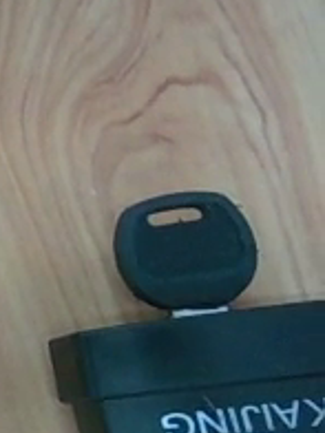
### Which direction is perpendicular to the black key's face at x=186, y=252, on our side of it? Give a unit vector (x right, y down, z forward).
[0.29, -0.31, -0.90]

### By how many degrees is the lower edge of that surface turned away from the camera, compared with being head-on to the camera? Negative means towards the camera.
-17

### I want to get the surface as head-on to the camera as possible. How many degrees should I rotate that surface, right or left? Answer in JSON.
{"turn": "left", "degrees": 19}

